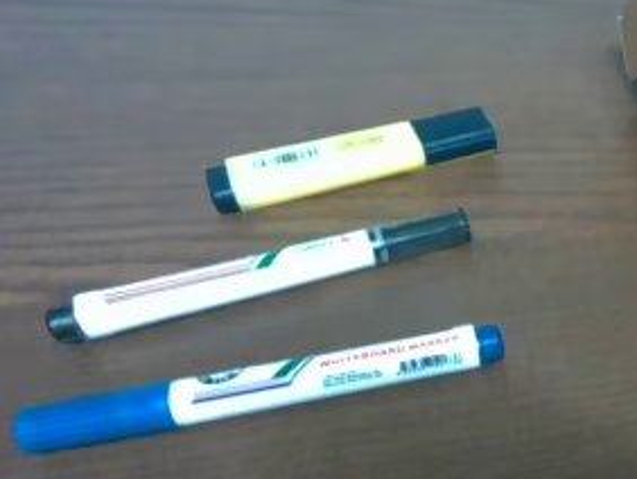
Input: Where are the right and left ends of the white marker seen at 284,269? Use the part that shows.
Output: 468,224 and 48,326
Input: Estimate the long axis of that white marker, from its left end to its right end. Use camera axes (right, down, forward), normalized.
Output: x=0.96, y=-0.26, z=-0.03
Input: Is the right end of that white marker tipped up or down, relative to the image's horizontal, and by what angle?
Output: Up by 14°
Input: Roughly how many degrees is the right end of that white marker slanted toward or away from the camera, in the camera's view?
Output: Toward by 4°
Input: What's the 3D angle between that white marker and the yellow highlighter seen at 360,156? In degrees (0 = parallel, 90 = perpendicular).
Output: 3°
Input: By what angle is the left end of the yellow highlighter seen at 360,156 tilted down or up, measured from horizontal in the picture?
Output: Down by 13°
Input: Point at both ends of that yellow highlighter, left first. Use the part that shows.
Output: 209,192 and 493,125
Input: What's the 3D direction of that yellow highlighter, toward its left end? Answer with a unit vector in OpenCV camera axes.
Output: x=-0.95, y=0.31, z=0.01
